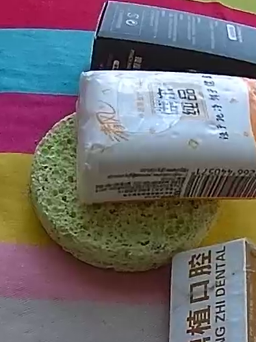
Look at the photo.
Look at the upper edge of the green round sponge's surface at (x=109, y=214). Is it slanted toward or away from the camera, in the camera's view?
Away
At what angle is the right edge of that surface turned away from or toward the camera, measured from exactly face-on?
5° away
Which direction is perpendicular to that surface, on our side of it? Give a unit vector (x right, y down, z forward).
[0.12, -0.61, -0.78]
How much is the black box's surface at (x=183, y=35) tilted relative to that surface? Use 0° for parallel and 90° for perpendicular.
1°
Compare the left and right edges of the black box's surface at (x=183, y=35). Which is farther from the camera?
Right
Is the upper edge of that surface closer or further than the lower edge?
Further
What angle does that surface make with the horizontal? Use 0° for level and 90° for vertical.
2°
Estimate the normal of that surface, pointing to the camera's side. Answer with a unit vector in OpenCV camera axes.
[0.12, -0.61, -0.79]
